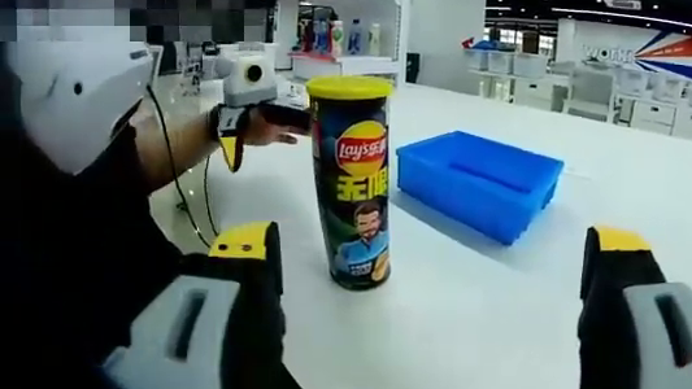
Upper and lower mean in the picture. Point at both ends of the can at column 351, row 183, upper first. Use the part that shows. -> column 348, row 76 and column 362, row 289
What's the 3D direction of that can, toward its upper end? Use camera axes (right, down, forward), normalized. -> [-0.05, -0.85, -0.53]
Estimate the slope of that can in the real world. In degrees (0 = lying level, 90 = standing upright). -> 90°
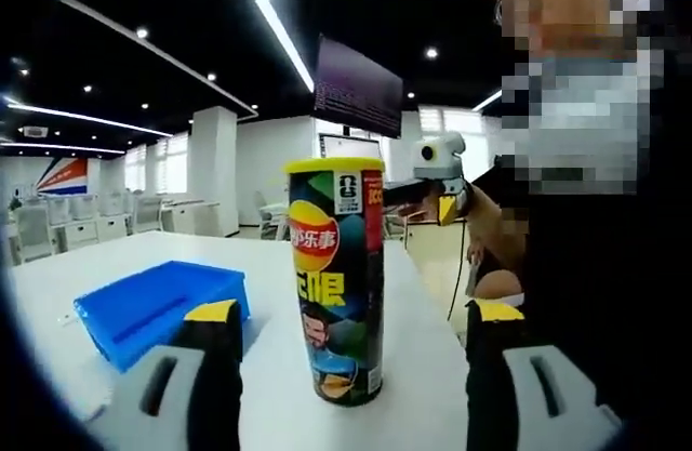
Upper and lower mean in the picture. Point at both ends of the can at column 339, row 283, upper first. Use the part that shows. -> column 331, row 158 and column 351, row 404
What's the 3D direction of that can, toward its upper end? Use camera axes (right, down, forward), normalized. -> [-0.06, -0.98, -0.18]
